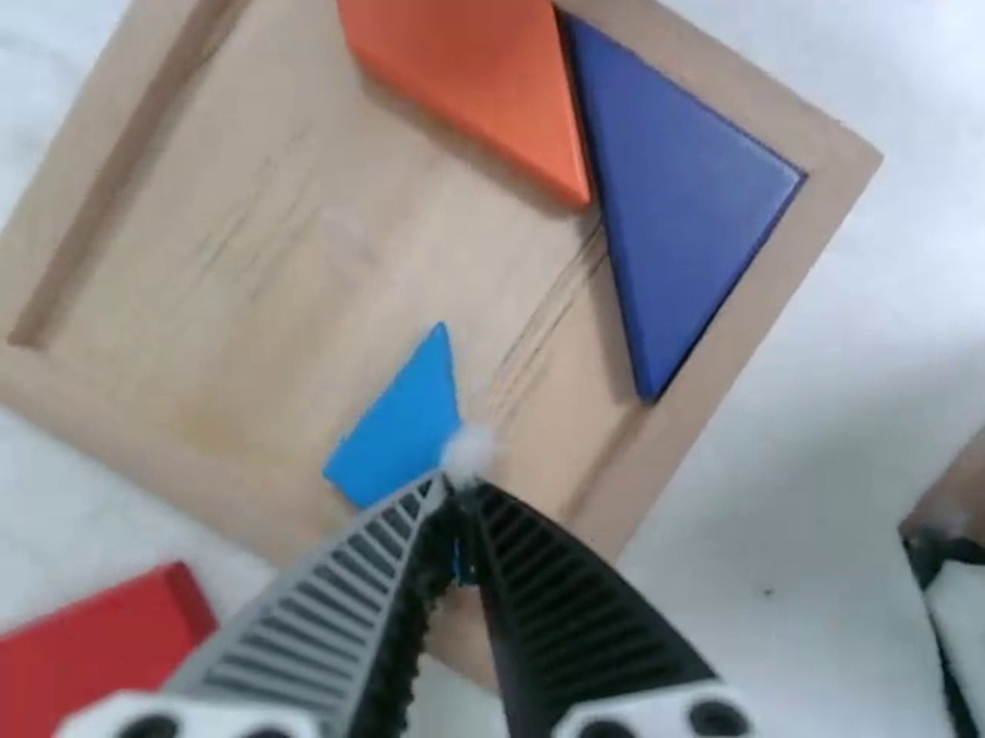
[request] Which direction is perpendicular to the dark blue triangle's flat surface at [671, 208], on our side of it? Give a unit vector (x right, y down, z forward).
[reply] x=0.02, y=0.08, z=-1.00
